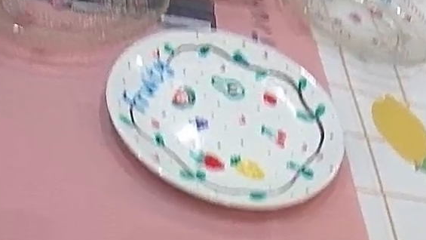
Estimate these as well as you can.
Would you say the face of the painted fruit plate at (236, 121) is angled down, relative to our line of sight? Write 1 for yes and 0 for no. 0
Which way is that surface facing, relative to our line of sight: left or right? Right.
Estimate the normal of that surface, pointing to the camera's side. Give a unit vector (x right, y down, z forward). x=0.26, y=-0.69, z=-0.67
